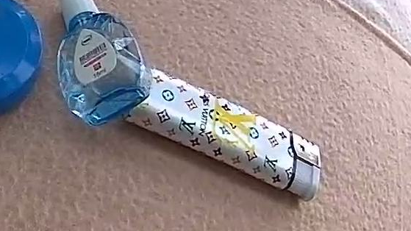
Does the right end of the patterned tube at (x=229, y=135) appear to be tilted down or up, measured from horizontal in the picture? down
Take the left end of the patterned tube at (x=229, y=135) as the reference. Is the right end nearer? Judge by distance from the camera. no
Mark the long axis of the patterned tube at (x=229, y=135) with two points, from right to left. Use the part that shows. (x=320, y=183) and (x=135, y=91)
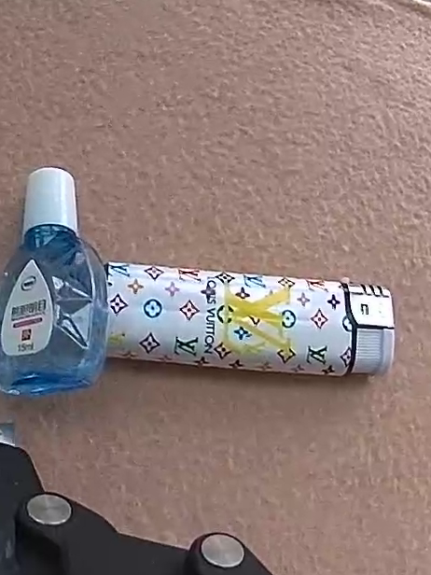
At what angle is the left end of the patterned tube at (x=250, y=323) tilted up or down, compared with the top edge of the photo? up by 5°
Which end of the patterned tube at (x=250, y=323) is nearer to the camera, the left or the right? the left end
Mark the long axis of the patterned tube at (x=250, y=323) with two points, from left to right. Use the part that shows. (x=102, y=308) and (x=395, y=336)
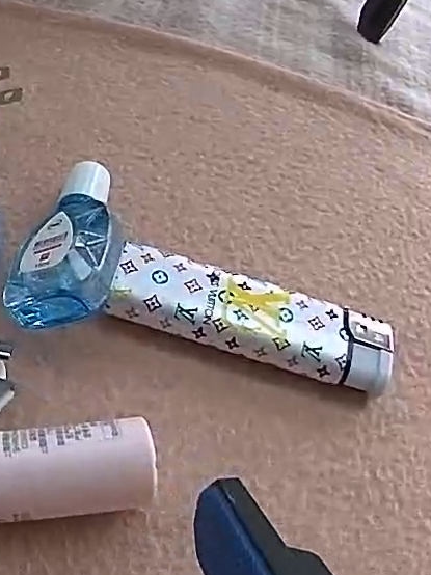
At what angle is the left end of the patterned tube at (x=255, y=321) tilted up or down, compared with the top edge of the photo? up by 18°
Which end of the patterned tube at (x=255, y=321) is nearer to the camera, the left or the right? the left end
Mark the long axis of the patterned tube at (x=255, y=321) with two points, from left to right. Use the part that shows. (x=114, y=277) and (x=394, y=366)
